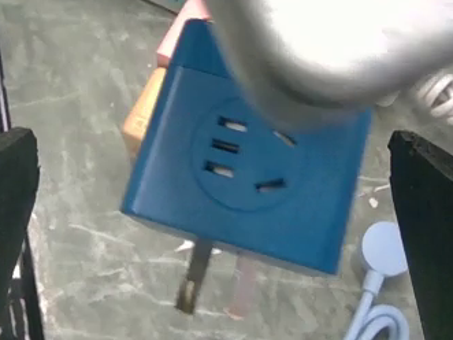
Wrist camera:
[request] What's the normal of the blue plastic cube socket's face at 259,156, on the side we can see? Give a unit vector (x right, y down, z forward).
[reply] (-0.03, -0.16, -0.99)
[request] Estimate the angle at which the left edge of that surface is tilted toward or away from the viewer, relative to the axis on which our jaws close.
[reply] 0 deg
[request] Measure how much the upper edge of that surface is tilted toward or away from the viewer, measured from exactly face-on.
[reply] 10 deg away
